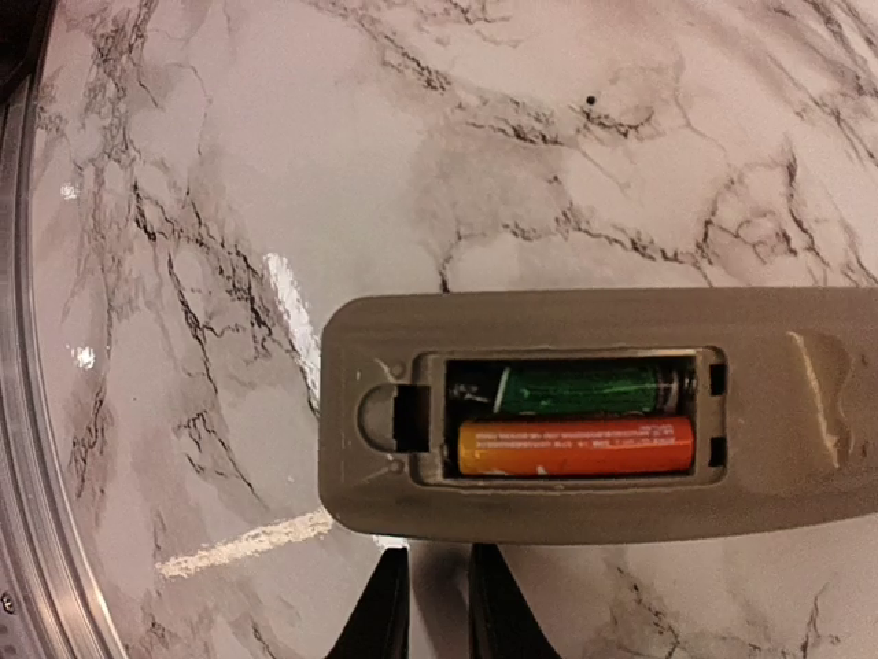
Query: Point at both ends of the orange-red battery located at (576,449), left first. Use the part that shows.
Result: (458,452) and (693,441)
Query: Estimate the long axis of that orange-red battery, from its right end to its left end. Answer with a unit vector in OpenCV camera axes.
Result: x=-0.98, y=0.04, z=0.18
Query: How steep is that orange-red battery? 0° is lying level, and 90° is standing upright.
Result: 1 degree
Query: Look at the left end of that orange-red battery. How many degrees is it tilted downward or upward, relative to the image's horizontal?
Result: down by 3 degrees
